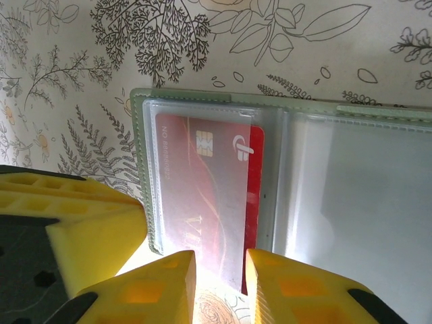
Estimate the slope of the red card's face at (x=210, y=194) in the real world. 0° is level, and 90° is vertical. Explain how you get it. Normal (right, down, forward): (-0.53, 0.31, -0.79)
Up: (-0.54, 0.30, -0.78)
Result: 1 deg.
